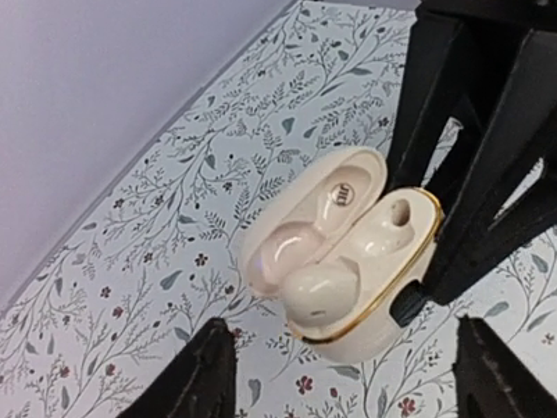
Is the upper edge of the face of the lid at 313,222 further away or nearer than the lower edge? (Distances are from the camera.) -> nearer
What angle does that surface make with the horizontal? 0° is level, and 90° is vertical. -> 69 degrees
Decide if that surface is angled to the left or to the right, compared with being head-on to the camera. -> right
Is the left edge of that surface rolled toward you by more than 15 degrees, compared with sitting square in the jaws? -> yes
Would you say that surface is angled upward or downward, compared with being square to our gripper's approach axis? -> up
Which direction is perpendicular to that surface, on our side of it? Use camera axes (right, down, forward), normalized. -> (0.44, 0.23, -0.87)
